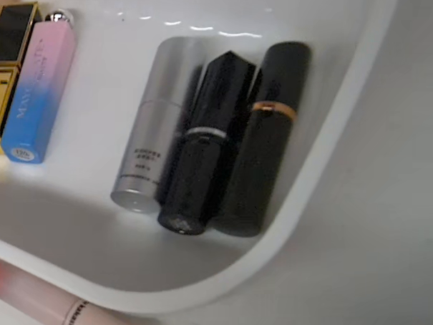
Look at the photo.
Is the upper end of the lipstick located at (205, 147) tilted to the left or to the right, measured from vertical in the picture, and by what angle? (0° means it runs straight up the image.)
17° right
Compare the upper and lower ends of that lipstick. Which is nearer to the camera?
Lower
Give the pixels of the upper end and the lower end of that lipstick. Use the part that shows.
(233, 52) and (180, 233)
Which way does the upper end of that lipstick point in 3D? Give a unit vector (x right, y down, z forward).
x=0.21, y=-0.88, z=0.42
